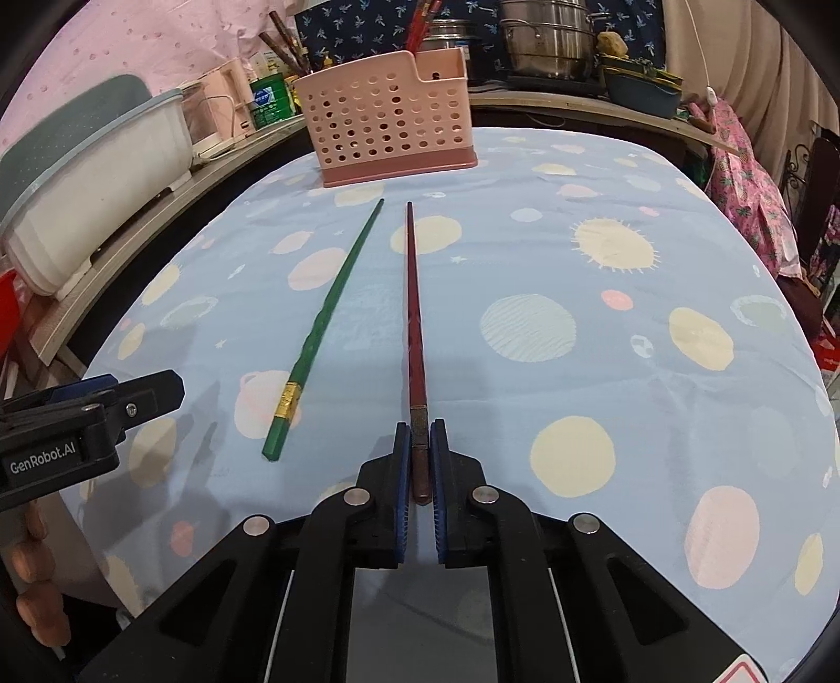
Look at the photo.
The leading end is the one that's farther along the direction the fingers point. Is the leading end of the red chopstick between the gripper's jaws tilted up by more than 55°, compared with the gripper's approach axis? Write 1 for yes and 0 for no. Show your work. Ends: upper <409, 201>; lower <423, 505>
Axis, lower to upper (right, down, forward): (-0.04, -0.72, 0.69)
Fingers: (0.00, -0.22, 0.98)
Result: 0
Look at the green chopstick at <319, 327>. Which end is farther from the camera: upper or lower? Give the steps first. Ends: upper <382, 199>; lower <268, 460>
Axis, lower to upper (right, down, forward): (0.13, -0.76, 0.64)
Result: Upper
